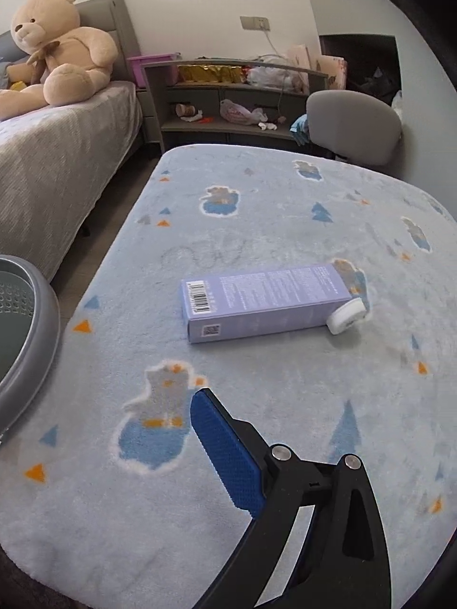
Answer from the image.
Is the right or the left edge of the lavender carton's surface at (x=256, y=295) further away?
Right
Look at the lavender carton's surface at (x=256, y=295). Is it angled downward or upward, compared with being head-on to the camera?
Up
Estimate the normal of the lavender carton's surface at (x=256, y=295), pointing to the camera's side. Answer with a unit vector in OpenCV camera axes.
x=0.10, y=-0.66, z=-0.74
